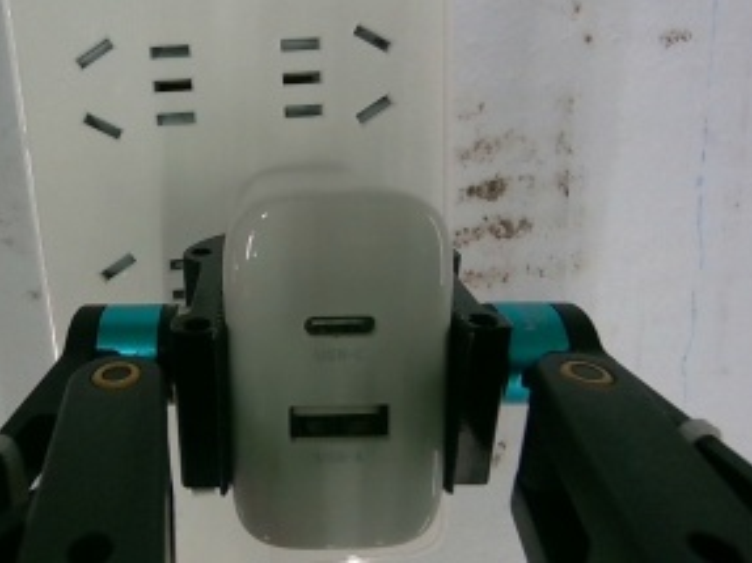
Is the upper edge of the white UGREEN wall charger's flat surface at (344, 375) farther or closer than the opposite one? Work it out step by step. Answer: Normal (right, down, forward): (0.22, 0.24, -0.95)
Result: closer
